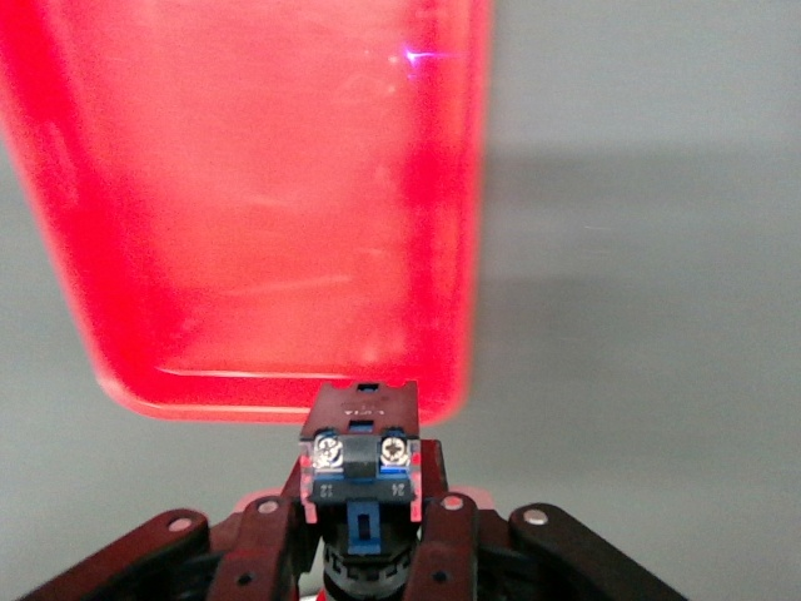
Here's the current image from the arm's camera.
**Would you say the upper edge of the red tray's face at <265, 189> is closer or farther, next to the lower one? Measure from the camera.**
closer

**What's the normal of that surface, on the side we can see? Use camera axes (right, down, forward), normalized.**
(-0.06, 0.46, -0.89)

